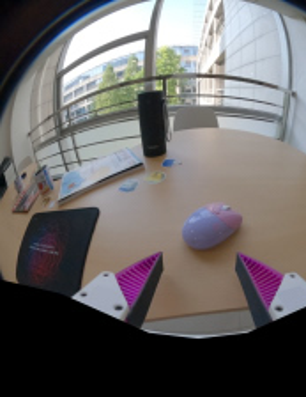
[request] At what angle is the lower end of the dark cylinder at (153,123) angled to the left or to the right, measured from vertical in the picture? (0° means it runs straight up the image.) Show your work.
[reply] Ends: lower (155,156); upper (152,92)
Result: to the right by 2 degrees
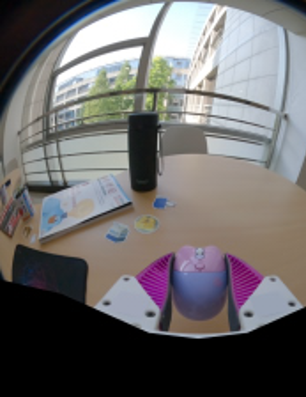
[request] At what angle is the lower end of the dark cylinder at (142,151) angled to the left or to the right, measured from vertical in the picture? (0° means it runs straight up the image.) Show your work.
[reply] Ends: lower (144,190); upper (143,112)
Result: to the right by 1 degree
